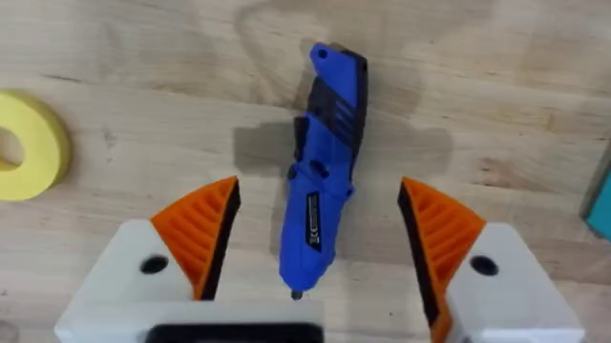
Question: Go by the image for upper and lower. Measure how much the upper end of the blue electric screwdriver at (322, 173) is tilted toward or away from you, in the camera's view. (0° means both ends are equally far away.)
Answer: toward by 16 degrees

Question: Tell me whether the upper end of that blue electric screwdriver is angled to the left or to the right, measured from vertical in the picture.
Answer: right

